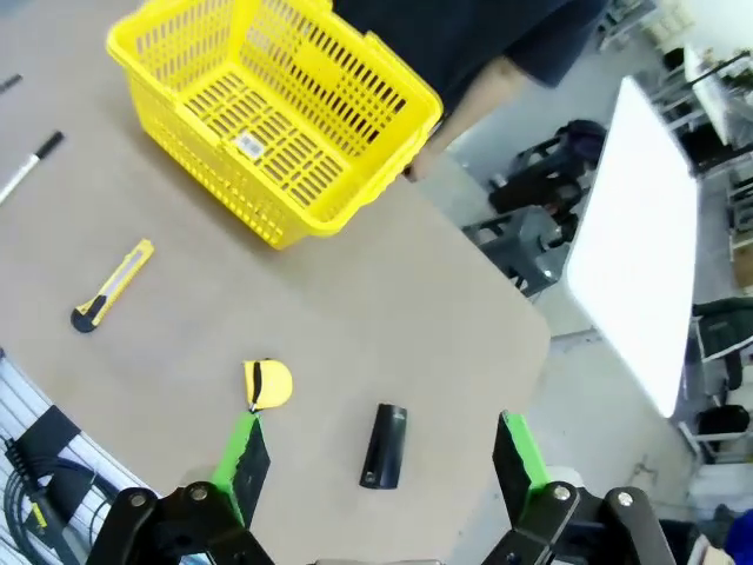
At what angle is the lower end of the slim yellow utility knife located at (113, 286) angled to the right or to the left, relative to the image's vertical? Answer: Left by 39 degrees
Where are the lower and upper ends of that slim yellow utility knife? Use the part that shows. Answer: (78, 331) and (150, 242)
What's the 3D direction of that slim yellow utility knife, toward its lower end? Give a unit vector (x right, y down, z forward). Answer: x=-0.46, y=0.74, z=-0.48
